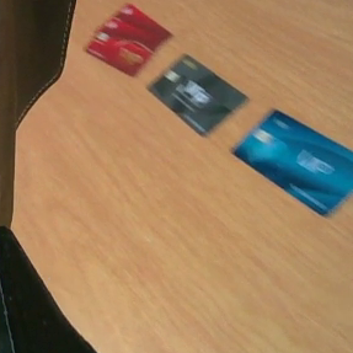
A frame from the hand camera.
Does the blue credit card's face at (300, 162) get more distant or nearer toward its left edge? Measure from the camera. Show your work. Normal (right, down, forward): (-0.31, -0.36, -0.88)
Result: More distant.
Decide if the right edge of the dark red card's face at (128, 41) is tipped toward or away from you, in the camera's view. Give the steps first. Normal (right, down, forward): (-0.31, -0.36, -0.88)
Result: Toward me.
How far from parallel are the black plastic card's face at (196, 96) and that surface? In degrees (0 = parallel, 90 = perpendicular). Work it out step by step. Normal (right, down, forward): (-0.31, -0.36, -0.88)
Other normal: (-0.31, -0.36, -0.88)
Result: 0°.
